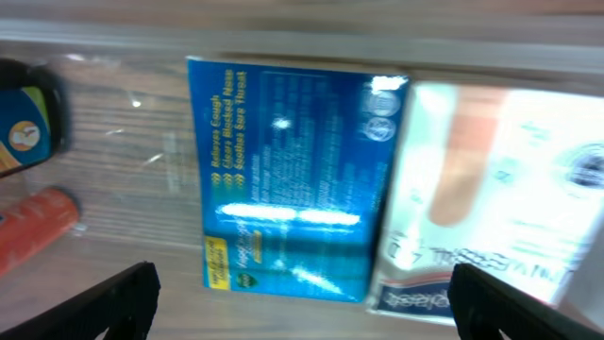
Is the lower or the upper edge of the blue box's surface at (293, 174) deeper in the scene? lower
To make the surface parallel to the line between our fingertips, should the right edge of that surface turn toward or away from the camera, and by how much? turn it away from the camera by 5 deg
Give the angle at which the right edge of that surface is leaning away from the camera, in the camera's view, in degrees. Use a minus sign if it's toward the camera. -7
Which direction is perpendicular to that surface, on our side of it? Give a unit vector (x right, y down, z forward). x=-0.09, y=0.37, z=-0.93
